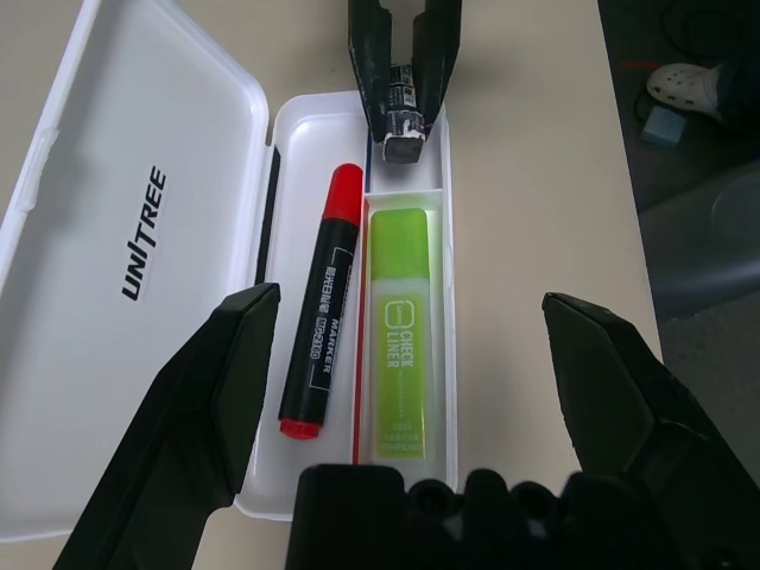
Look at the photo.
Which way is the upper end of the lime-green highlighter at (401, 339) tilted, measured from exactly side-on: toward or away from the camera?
away from the camera
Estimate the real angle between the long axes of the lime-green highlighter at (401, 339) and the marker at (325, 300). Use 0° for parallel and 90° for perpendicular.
8°
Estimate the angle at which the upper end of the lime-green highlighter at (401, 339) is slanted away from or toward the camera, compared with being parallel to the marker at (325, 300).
0°
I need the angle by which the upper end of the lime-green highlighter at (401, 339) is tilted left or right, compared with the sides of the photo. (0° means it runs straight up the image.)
1° left
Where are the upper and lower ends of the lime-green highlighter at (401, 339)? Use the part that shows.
(400, 208) and (403, 477)
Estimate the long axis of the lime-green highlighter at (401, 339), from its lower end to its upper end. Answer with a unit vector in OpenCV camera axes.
x=0.00, y=-0.93, z=0.36
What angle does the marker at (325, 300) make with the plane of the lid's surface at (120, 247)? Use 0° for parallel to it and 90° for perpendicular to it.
5°
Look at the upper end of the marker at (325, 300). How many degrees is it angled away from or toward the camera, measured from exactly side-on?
20° away from the camera
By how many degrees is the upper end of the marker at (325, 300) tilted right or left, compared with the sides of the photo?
11° right
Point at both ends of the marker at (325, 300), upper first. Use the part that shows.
(353, 164) and (297, 439)
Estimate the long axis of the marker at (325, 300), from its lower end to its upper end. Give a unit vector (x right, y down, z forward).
x=0.15, y=-0.92, z=0.36
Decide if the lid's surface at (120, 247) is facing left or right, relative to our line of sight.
right
